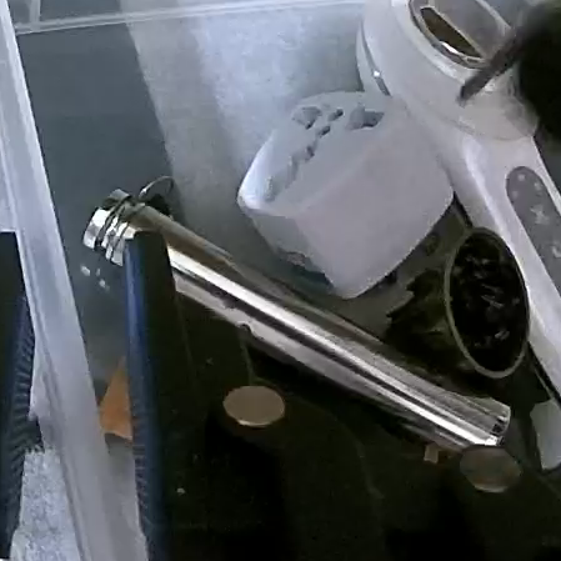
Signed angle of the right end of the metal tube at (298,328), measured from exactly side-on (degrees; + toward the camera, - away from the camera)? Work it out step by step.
Ends: right (493,449); left (103,199)
Axis, left to right (right, down, forward): [0.84, 0.55, 0.00]
Result: -4
